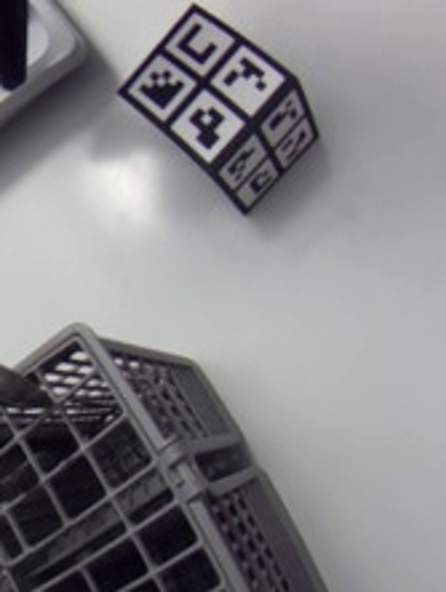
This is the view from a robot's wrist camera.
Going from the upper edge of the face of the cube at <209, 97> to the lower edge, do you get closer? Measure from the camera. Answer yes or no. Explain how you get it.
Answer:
Normal (right, down, forward): x=-0.26, y=-0.15, z=-0.95
Result: yes
